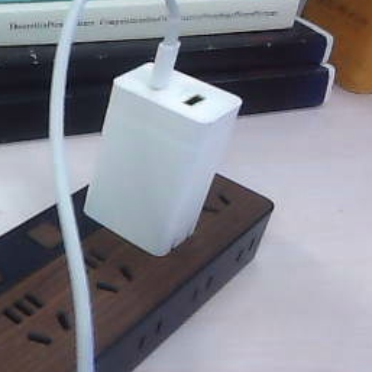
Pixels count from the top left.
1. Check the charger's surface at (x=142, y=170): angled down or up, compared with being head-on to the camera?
Down
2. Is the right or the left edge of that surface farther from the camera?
Left
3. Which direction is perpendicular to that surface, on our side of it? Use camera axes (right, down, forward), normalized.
[-0.50, 0.33, -0.80]
